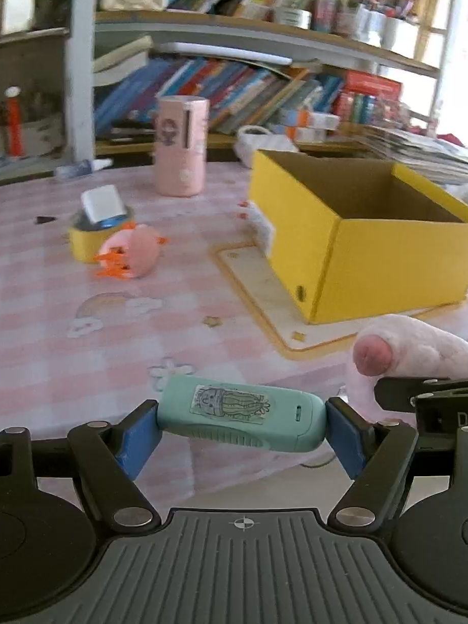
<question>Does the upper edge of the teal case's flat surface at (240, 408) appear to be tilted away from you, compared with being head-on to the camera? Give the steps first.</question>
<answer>Normal (right, down, forward): [-0.03, -0.69, -0.73]
Result: Yes</answer>
